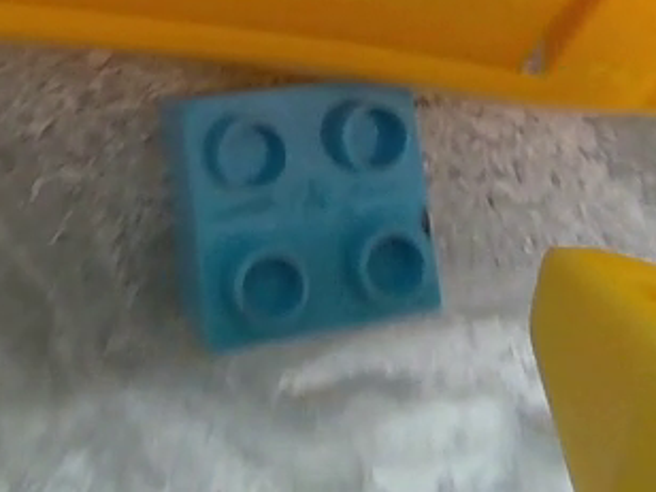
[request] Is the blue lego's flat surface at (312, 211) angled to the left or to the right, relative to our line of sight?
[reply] To the right.
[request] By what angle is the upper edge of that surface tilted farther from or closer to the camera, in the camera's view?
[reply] 8 degrees closer to the camera.
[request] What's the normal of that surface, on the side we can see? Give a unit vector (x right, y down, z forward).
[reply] [0.25, 0.17, -0.95]
